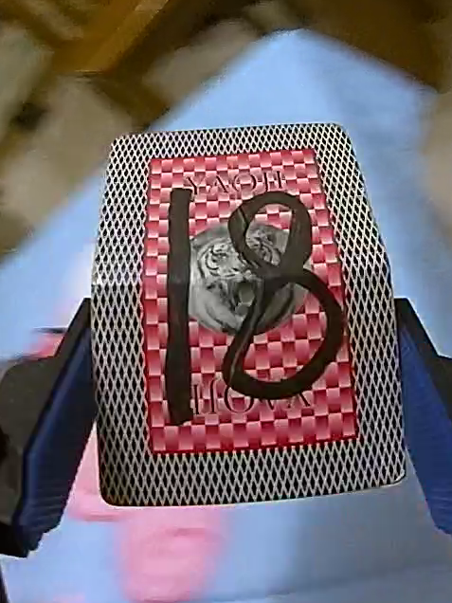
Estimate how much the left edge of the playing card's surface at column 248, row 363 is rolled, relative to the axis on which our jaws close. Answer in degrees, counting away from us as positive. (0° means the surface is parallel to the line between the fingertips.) 2
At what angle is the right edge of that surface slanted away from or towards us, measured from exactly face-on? 1 degree towards
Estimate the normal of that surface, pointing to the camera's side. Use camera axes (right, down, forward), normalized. x=-0.06, y=-0.24, z=-0.97
